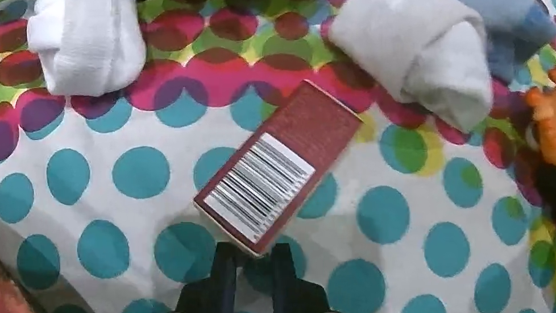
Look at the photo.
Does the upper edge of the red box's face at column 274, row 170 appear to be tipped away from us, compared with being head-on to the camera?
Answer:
Yes.
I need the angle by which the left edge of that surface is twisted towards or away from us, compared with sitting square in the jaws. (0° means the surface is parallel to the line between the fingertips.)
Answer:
Towards us by 1°.
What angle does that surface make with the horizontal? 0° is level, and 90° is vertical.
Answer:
1°.
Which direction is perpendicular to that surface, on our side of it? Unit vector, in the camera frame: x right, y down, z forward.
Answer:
[0.10, -0.35, -0.93]
